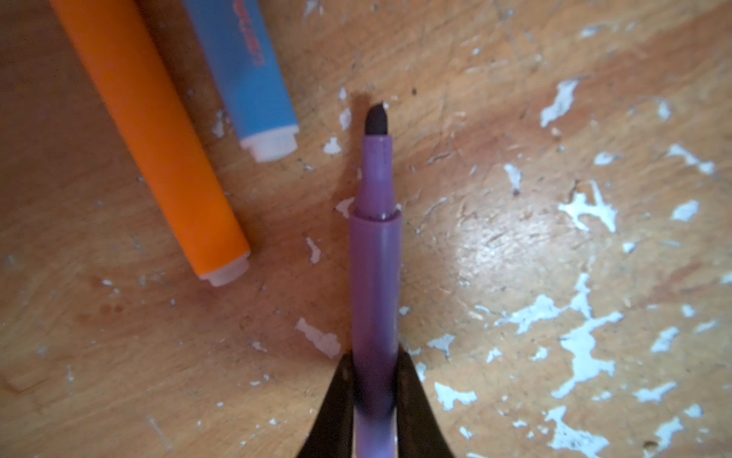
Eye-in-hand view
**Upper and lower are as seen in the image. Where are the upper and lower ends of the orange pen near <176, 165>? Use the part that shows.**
<91, 0> and <233, 279>

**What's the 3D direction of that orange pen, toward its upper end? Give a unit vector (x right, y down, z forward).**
[-0.32, -0.90, -0.30]

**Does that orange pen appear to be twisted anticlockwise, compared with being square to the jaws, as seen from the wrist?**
yes

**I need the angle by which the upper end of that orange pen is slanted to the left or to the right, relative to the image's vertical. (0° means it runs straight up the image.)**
27 degrees left

